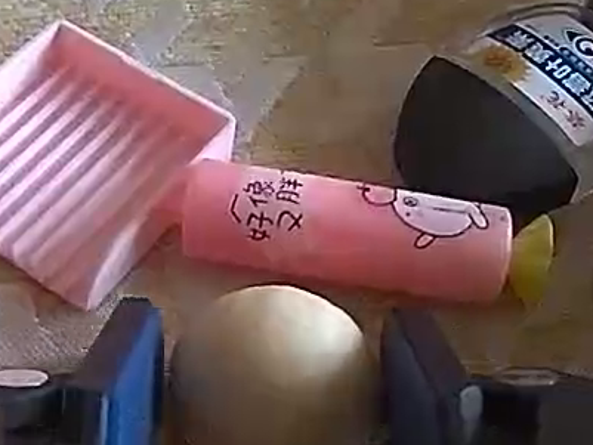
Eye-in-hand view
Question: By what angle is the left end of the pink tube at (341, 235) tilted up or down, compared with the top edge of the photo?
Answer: 10 degrees up.

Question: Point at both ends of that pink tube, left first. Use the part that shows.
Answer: (168, 203) and (514, 265)

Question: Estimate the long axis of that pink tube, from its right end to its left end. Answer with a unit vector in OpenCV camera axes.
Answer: (-0.98, -0.18, 0.02)

